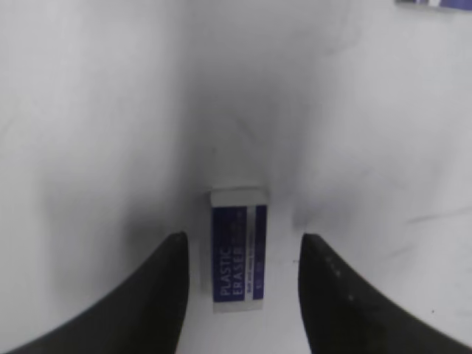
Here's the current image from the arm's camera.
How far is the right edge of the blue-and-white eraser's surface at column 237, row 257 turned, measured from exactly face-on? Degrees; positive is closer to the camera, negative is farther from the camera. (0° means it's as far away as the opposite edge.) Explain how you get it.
Normal (right, down, forward): [0.08, 0.46, -0.88]
Result: -6

